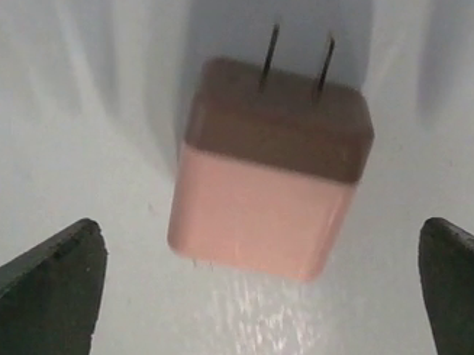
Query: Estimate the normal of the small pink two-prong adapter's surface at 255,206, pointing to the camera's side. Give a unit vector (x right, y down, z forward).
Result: (-0.13, 0.53, -0.84)
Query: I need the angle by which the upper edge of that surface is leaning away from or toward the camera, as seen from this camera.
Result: 35° toward
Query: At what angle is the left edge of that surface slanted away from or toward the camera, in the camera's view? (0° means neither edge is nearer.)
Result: 7° away
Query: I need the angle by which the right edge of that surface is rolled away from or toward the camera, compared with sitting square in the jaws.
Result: 5° toward
